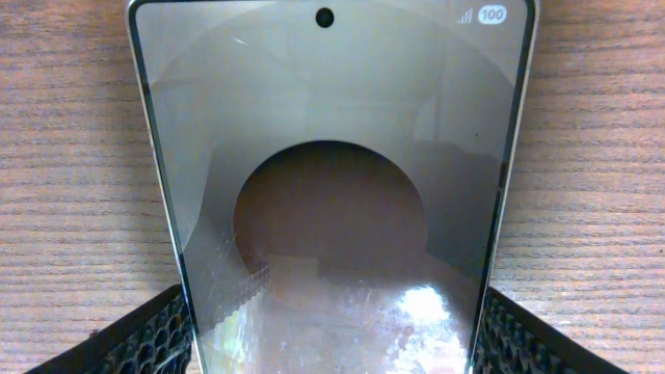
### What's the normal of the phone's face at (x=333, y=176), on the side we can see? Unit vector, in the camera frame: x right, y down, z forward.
(-0.02, 0.34, -0.94)

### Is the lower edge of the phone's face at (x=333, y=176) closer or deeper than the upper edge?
Deeper.

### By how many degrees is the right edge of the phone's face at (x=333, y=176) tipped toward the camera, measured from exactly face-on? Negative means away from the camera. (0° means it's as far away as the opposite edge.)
1

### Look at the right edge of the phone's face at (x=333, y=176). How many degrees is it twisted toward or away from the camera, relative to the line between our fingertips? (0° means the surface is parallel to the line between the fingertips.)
1° toward the camera.

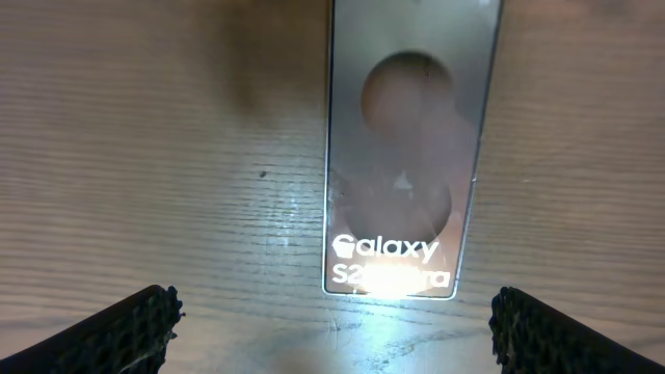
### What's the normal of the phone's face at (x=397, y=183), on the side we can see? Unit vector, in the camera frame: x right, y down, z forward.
(-0.01, 0.23, -0.97)

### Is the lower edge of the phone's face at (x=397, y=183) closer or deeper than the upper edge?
Deeper.

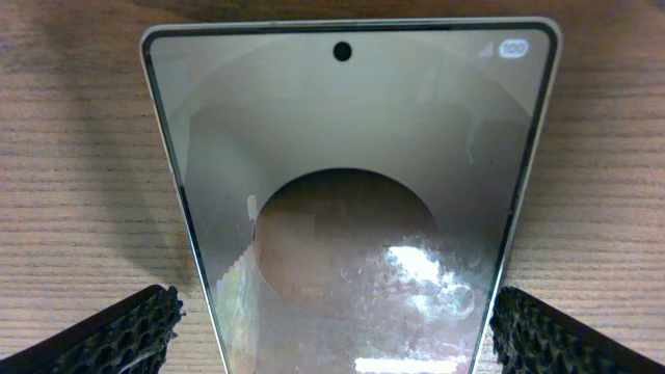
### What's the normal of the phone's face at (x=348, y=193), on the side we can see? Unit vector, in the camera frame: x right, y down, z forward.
(-0.02, 0.44, -0.90)

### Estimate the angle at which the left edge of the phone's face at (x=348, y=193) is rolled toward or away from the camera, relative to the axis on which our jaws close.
1° away from the camera.

